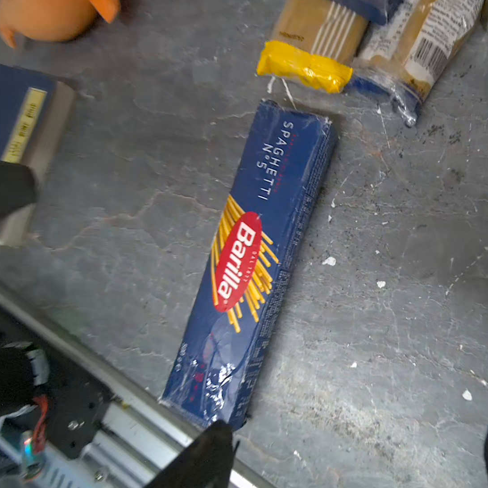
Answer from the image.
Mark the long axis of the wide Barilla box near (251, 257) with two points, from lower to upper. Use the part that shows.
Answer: (194, 425) and (303, 104)
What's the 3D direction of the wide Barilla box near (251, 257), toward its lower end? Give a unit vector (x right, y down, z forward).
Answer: (-0.33, 0.94, 0.02)
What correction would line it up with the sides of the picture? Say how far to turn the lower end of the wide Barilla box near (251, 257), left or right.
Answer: turn it right by 19°
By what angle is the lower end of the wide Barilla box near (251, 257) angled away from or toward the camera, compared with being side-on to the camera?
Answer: away by 4°
